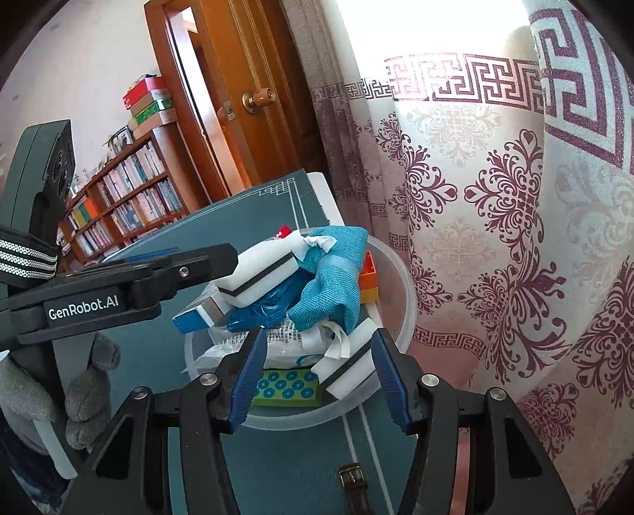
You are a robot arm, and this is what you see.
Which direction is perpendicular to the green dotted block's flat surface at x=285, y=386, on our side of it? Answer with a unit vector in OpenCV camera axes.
[-0.25, -0.84, -0.47]
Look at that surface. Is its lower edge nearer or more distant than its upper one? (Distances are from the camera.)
Nearer.
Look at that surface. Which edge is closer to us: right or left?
Right.
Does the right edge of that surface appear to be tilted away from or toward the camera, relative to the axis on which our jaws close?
Toward.
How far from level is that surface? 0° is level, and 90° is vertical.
10°.
